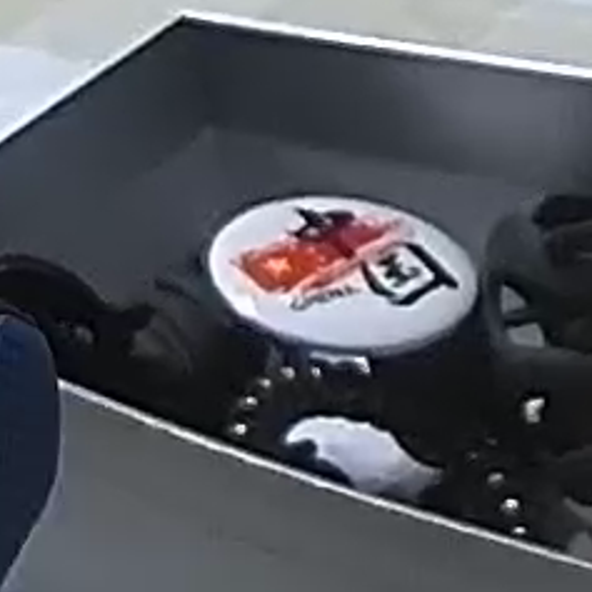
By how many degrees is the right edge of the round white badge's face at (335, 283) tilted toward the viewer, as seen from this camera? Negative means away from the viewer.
-2
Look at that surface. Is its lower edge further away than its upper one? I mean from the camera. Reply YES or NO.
NO
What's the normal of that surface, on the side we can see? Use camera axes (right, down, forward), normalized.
[0.01, -0.78, -0.63]
